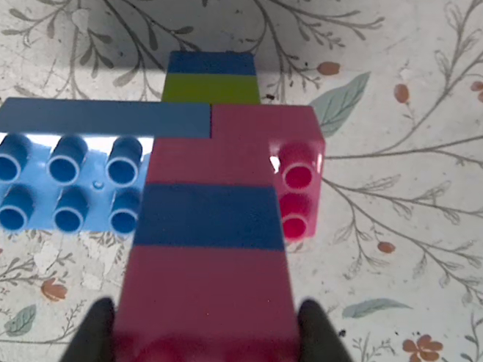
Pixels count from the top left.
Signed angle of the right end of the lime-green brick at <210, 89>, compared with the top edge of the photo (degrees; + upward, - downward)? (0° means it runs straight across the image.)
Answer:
-1
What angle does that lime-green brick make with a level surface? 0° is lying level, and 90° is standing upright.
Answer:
2 degrees
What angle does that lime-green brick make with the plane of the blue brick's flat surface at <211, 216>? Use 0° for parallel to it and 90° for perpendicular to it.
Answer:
2 degrees
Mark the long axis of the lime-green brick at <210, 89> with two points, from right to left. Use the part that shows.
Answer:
<259, 90> and <162, 88>
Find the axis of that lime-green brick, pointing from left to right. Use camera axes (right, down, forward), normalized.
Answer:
(1.00, 0.02, 0.02)
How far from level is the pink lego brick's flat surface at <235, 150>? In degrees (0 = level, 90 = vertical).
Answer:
90 degrees
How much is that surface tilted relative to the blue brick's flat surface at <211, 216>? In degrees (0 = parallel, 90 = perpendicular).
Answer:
1 degree
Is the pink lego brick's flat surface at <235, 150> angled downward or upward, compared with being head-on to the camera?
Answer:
Up
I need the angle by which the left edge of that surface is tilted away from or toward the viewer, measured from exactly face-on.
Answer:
6 degrees toward
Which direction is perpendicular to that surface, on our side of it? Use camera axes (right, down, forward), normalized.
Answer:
(0.06, -0.80, -0.59)
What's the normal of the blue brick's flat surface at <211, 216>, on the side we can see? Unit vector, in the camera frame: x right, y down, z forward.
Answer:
(0.07, -0.81, -0.58)
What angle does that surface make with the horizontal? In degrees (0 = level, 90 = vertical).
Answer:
90 degrees
